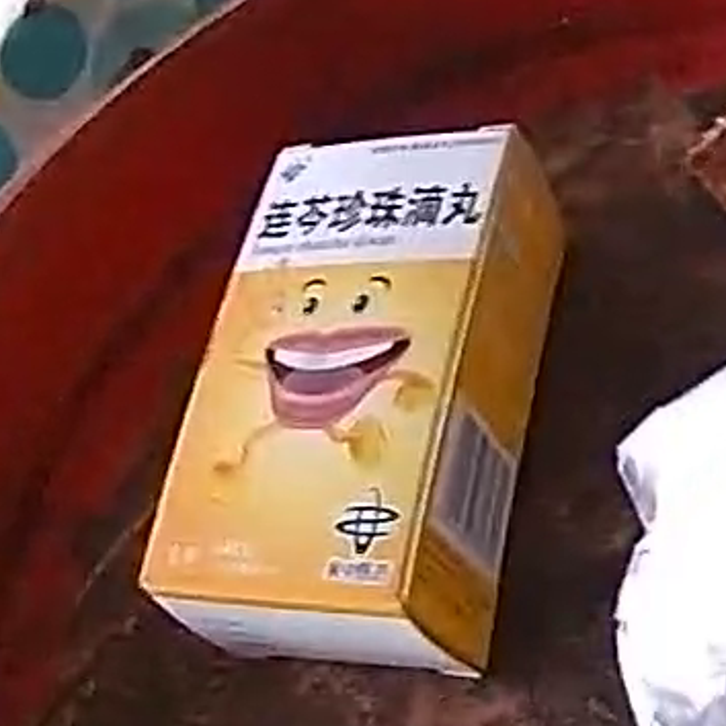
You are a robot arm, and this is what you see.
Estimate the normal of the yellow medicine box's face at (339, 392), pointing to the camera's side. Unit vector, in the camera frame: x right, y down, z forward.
(-0.45, -0.50, -0.74)
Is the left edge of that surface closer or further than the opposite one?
further
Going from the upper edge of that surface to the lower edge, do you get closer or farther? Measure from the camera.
closer
